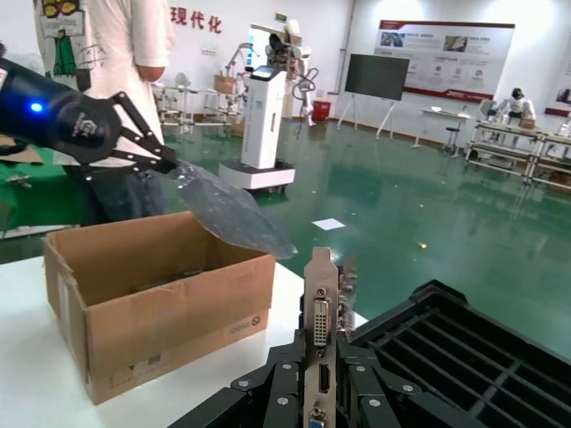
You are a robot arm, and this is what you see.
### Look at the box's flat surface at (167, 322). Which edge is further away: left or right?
the right edge

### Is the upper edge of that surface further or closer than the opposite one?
closer

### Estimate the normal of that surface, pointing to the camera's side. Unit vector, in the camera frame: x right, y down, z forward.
[0.64, 0.36, -0.68]

